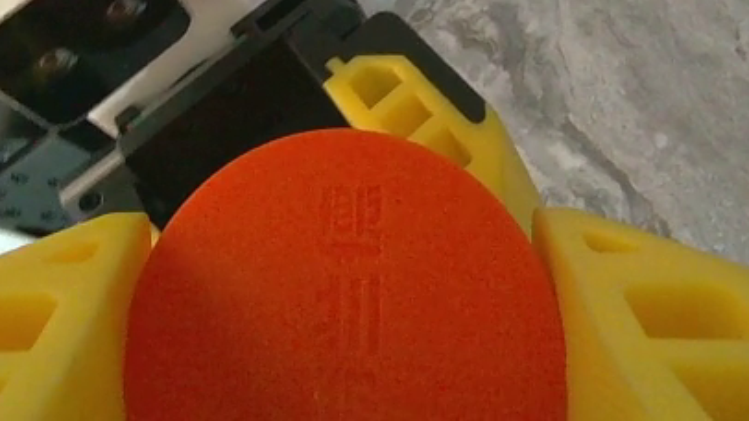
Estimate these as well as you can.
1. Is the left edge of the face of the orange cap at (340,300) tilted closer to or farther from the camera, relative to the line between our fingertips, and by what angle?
Farther by 1 deg.
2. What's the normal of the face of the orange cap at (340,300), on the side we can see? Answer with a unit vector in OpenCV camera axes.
[0.02, -0.16, -0.99]
